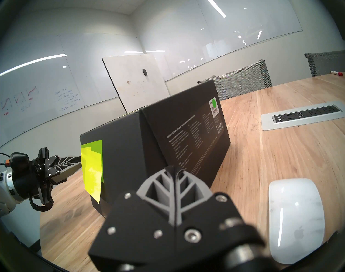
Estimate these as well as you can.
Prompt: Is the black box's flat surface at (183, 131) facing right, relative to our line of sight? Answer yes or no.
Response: yes

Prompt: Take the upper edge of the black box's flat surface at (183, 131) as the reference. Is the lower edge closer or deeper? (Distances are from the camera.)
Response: closer

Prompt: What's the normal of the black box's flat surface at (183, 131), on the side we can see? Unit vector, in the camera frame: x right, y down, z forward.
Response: (0.75, -0.10, -0.65)

